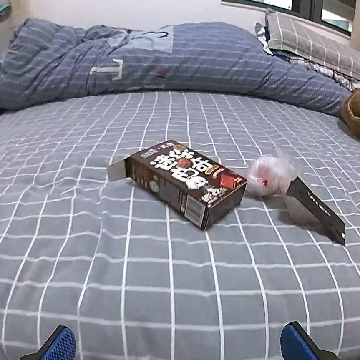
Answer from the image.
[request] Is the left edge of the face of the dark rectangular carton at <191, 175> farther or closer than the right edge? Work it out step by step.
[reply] Normal (right, down, forward): [0.09, -0.80, -0.59]
Result: closer
